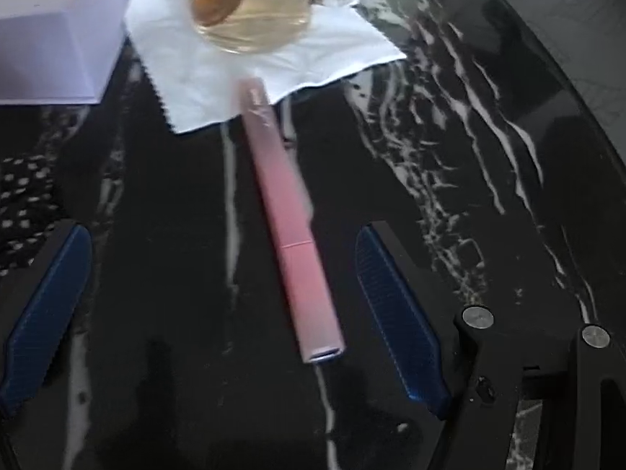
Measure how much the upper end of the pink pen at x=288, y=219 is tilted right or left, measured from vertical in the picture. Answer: 15 degrees left
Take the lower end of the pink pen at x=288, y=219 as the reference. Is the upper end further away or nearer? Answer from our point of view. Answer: Further away
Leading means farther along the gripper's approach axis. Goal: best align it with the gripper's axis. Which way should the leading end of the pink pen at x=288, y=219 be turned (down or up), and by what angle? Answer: Turn it 29 degrees down
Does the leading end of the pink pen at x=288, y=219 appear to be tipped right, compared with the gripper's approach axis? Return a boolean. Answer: False
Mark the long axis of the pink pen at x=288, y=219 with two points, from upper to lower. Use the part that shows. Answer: x=248, y=78 and x=326, y=360
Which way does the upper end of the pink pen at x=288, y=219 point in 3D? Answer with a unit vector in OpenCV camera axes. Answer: x=-0.27, y=-0.85, z=0.45
